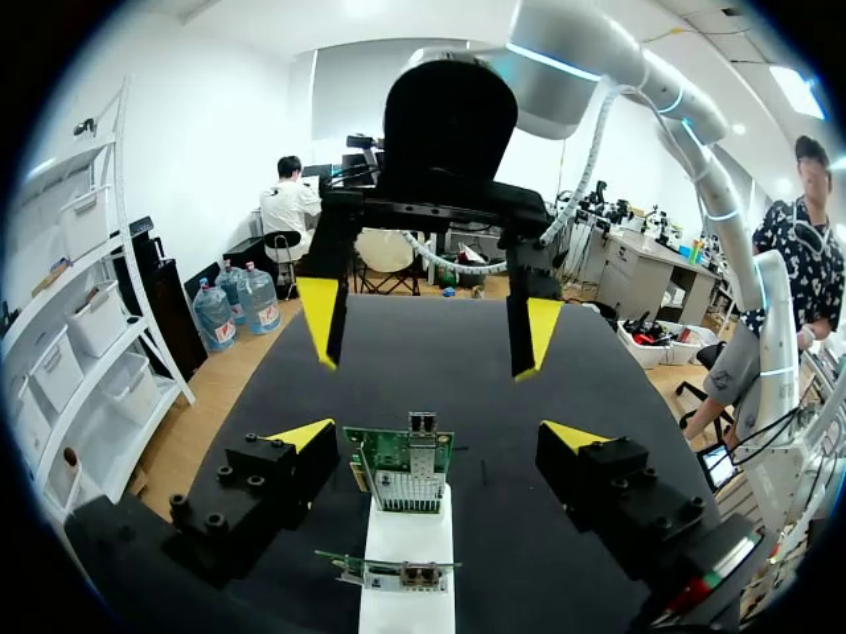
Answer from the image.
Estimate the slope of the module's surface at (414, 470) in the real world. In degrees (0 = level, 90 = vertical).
85 degrees
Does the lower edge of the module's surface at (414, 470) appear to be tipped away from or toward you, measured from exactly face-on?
away from me
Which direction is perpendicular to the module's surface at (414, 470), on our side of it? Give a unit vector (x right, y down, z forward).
x=-0.05, y=0.44, z=-0.89
